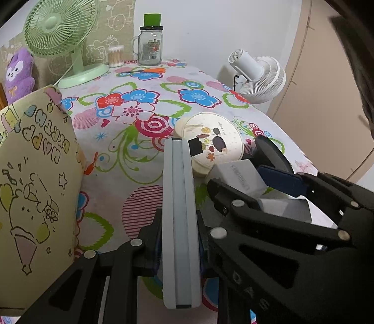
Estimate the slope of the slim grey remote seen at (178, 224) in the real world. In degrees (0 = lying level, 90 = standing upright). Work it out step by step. Ends: upper (175, 137); lower (181, 308)
Axis, lower to upper (right, down, forward): [-0.07, -0.76, 0.64]
Up: [0.14, -0.64, -0.75]
Result: 0 degrees
